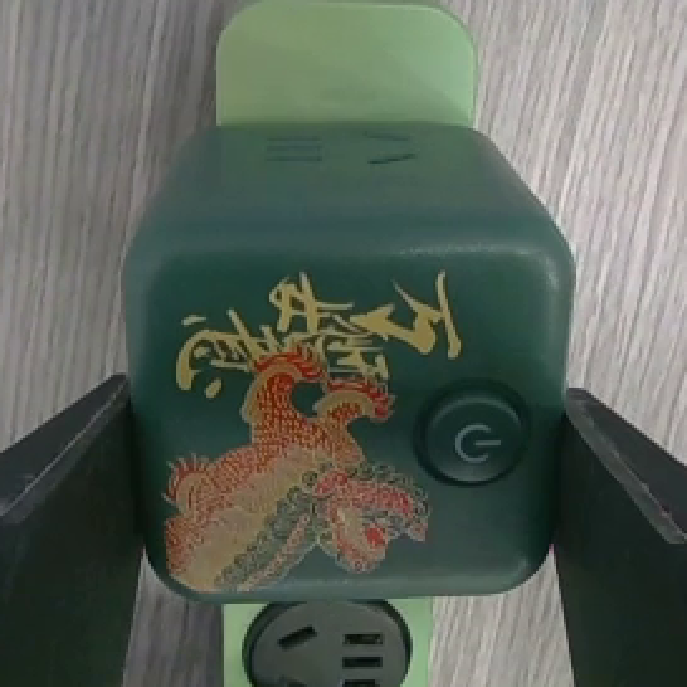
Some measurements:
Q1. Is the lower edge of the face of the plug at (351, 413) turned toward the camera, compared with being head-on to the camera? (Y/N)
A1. N

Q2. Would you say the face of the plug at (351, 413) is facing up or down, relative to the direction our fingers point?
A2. up

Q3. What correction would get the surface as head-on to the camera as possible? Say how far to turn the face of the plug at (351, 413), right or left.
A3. turn it 3° left

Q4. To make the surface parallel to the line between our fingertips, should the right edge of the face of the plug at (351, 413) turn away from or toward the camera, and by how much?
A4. turn it 4° toward the camera

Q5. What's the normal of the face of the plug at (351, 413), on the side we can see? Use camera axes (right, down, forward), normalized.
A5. (0.04, 0.36, -0.93)

